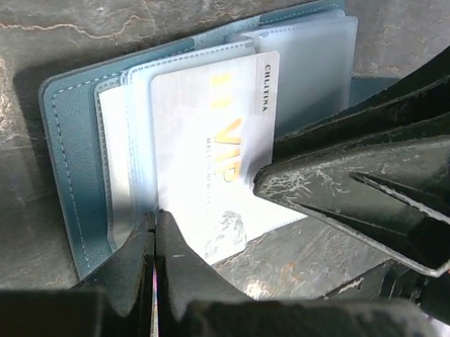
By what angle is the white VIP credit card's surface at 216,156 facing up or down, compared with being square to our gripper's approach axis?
up by 22°
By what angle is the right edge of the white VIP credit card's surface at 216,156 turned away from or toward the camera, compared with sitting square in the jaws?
away by 30°
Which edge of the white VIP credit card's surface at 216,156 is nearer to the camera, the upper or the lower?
upper
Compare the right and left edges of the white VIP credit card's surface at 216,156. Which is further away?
right
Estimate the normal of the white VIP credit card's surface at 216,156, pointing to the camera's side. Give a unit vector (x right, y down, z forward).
(0.62, 0.40, -0.68)
